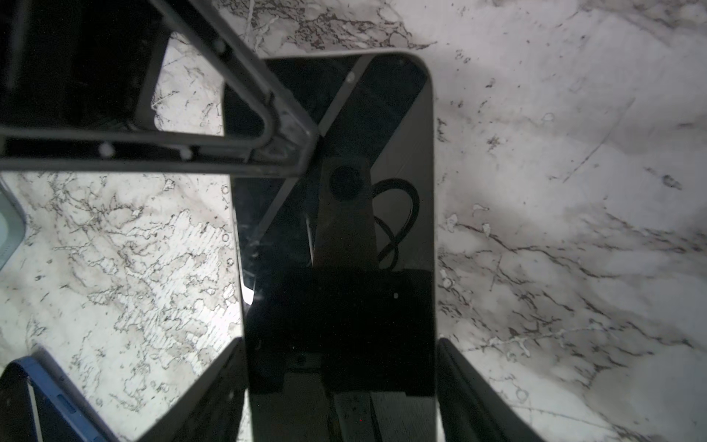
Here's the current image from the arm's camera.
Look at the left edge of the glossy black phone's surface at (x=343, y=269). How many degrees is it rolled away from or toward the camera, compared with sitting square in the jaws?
away from the camera by 4°
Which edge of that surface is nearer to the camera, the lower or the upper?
the upper edge
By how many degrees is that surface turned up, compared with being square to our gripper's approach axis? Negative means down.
21
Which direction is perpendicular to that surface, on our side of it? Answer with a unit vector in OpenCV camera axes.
x=-0.02, y=0.12, z=-0.99
